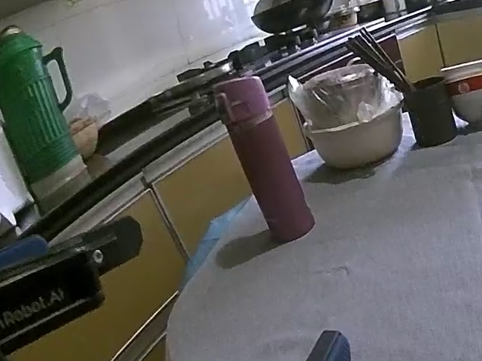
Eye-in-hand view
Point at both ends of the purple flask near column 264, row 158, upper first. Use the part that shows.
column 234, row 77 and column 298, row 238

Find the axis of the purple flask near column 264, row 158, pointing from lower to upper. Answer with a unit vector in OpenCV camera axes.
[-0.40, -0.87, -0.29]

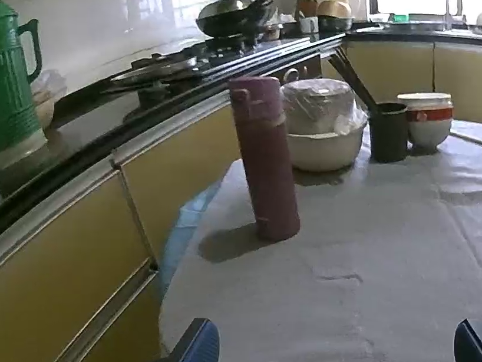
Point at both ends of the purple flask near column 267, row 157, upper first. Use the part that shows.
column 253, row 74 and column 283, row 239

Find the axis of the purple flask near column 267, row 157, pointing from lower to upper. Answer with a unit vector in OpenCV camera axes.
[-0.21, -0.87, -0.45]

